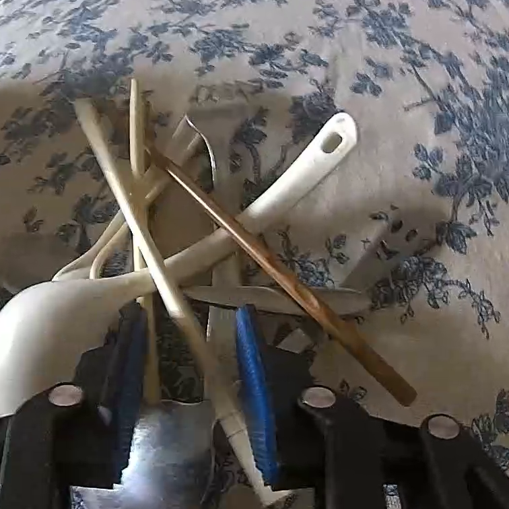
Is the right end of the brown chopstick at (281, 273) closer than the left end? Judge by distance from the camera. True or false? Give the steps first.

Ends: right (412, 402); left (146, 145)
Axis, left to right (right, down, forward): x=0.66, y=0.63, z=-0.41
Result: true

